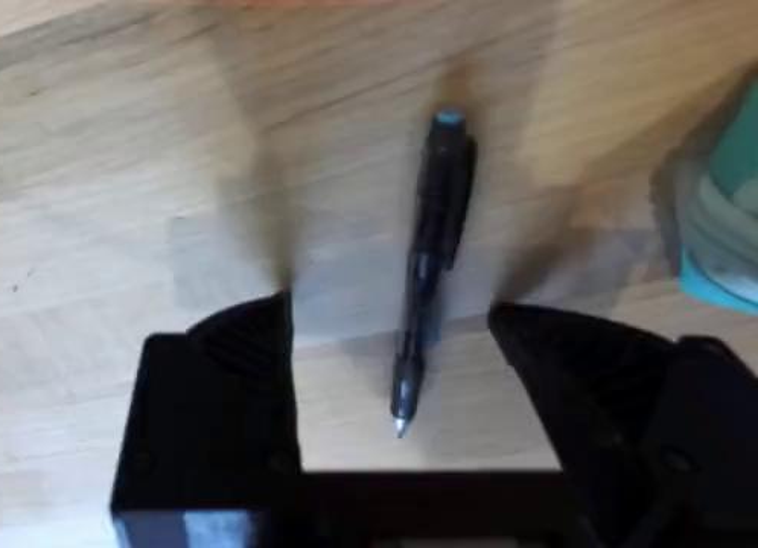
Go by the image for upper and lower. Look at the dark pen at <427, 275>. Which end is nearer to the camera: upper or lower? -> the upper end
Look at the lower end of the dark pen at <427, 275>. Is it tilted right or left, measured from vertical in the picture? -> left
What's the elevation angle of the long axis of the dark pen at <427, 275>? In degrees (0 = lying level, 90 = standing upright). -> 2 degrees
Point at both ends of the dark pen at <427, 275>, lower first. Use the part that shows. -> <395, 435> and <460, 110>
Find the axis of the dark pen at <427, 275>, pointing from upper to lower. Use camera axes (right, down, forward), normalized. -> (-0.11, 0.81, 0.58)
